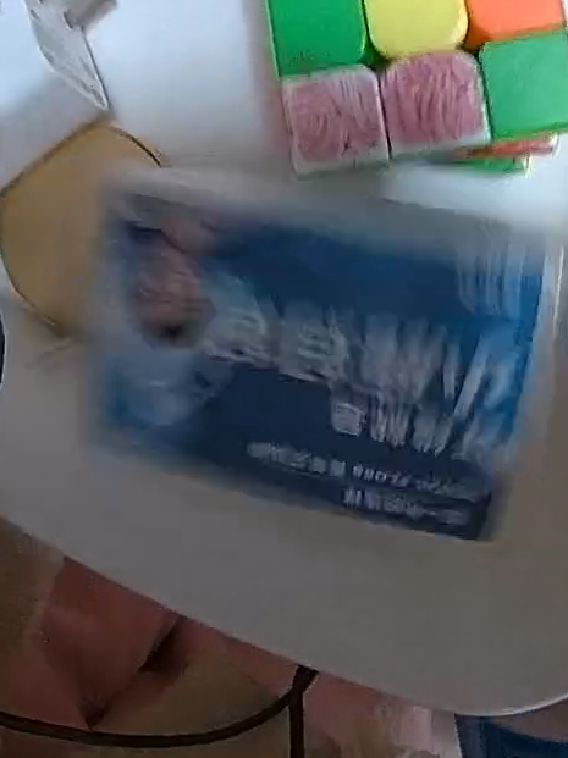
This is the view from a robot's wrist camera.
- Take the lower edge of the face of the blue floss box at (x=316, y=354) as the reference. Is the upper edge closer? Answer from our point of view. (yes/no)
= yes
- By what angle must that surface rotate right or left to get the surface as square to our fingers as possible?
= turn it right by 3 degrees
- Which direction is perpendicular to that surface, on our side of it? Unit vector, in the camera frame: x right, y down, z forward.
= [-0.06, 0.27, -0.96]
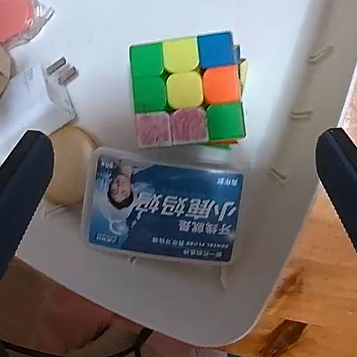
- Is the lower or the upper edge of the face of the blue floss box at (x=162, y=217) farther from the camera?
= lower
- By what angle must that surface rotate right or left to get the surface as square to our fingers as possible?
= turn it left by 1 degree
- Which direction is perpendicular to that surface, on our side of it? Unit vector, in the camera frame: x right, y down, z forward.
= [-0.01, 0.16, -0.99]
